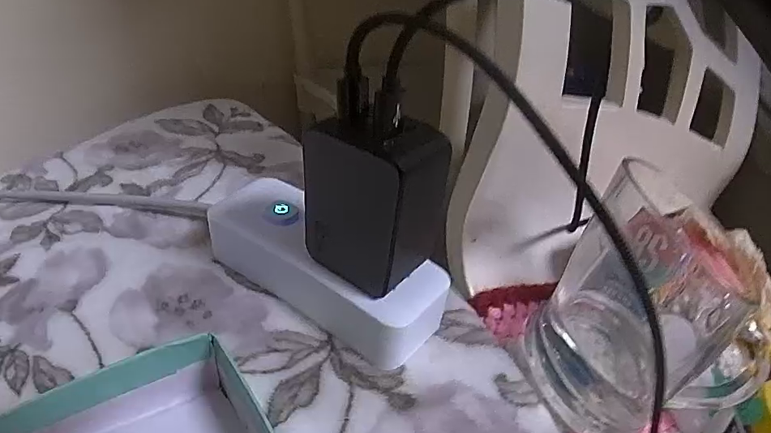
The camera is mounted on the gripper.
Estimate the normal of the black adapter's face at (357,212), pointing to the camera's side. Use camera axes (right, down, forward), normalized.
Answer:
(-0.53, 0.44, -0.72)
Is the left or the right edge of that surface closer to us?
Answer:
The right edge
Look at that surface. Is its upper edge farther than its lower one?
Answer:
No
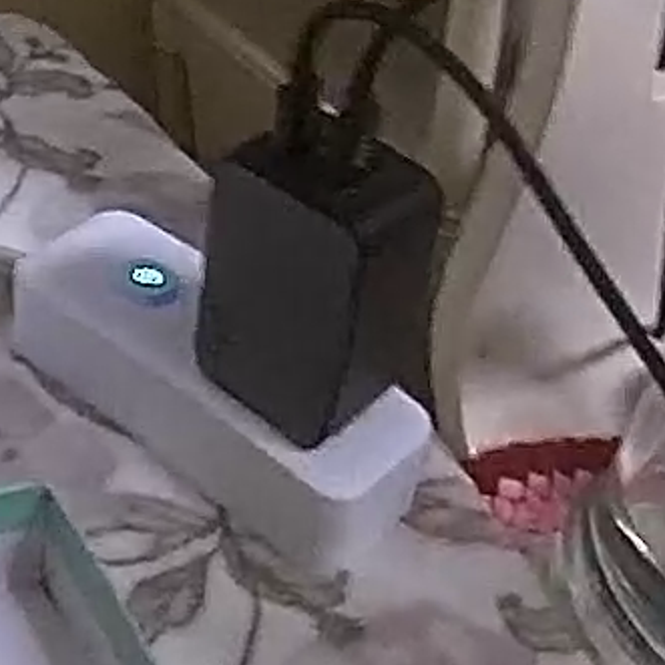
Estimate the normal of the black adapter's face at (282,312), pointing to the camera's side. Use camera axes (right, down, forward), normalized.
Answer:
(-0.55, 0.43, -0.71)
